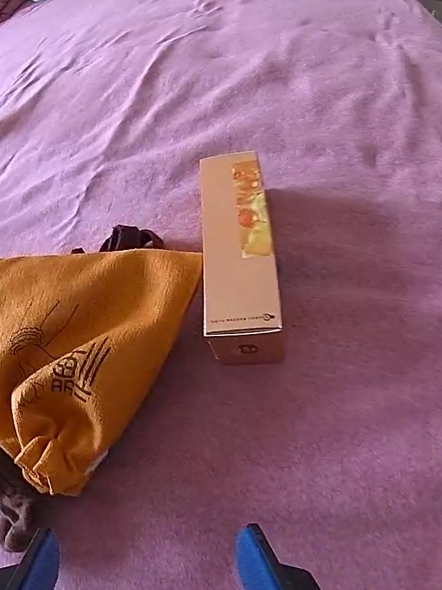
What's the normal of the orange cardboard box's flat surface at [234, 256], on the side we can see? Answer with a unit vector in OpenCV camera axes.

x=-0.20, y=-0.51, z=-0.84

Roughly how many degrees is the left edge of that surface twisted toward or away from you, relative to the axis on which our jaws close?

22 deg away

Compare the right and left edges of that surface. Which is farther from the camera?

left

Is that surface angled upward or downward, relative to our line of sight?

up

